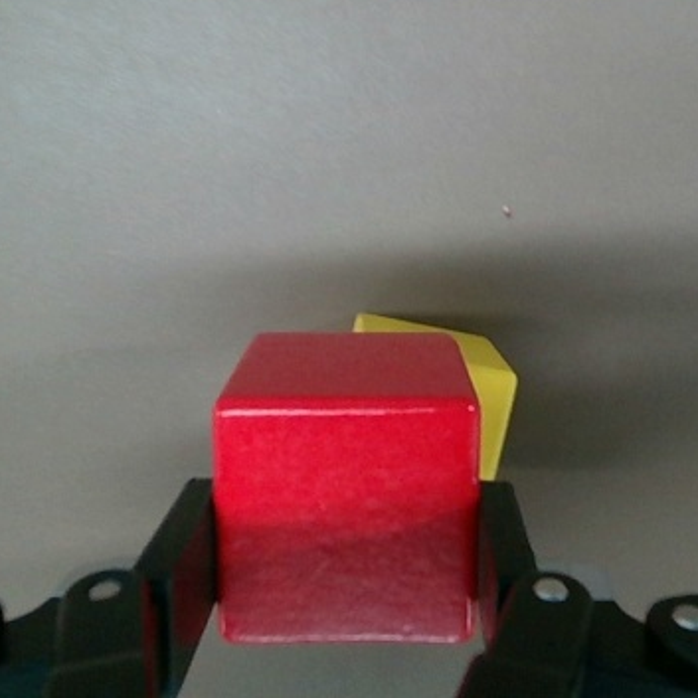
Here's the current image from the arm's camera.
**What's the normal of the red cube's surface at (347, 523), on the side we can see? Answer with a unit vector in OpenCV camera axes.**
(-0.04, 0.26, -0.96)

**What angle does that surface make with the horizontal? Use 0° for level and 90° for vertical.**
3 deg

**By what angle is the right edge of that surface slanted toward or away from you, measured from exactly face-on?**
3 deg toward me

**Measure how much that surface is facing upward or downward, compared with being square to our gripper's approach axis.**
2 deg downward

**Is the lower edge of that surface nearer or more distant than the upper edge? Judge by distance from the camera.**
more distant

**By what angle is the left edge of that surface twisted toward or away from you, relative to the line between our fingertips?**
1 deg toward me

